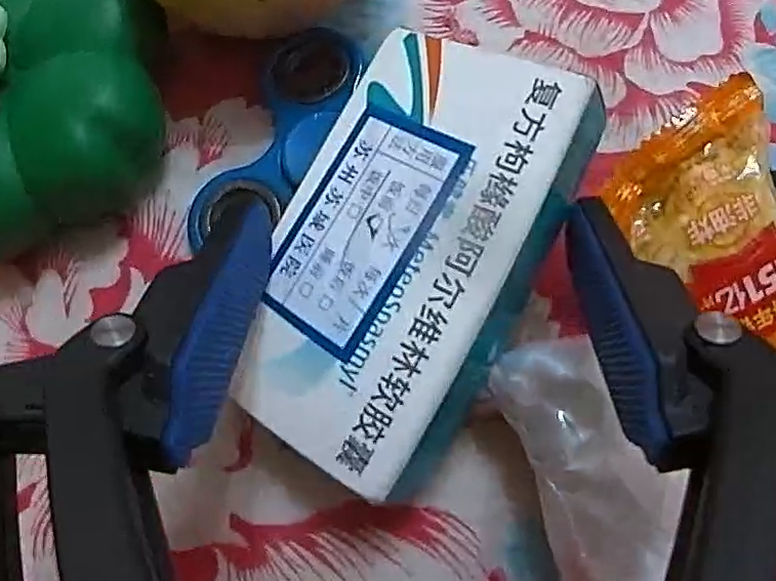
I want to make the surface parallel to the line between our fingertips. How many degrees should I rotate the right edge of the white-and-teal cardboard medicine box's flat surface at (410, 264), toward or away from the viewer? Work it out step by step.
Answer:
Normal (right, down, forward): x=-0.40, y=-0.21, z=-0.89
Line between the fingertips: x=1.00, y=0.01, z=-0.04
Result: turn it away from the viewer by 22 degrees
